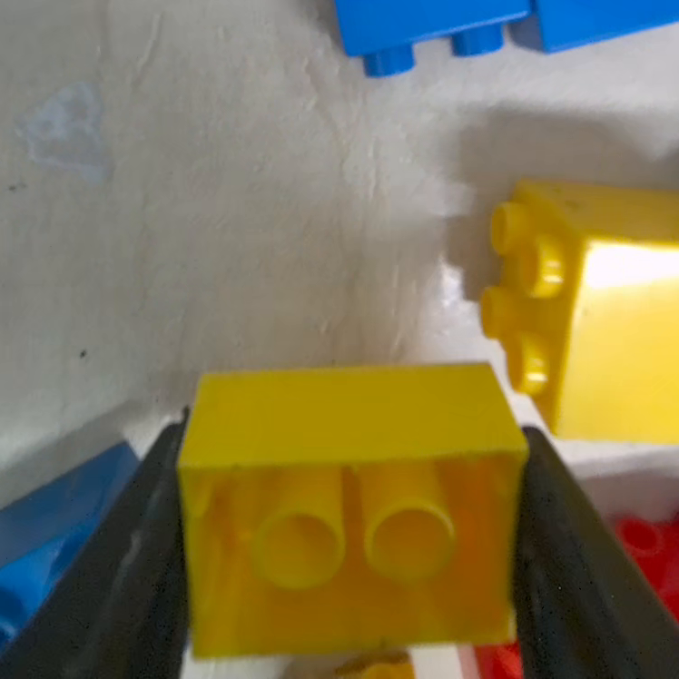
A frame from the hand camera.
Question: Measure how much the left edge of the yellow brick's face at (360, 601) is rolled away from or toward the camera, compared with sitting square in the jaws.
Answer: toward by 1 degree

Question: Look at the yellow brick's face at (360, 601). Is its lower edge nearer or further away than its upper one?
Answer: further away

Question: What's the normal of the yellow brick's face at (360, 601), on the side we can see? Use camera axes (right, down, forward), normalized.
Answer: (-0.01, 0.37, -0.93)

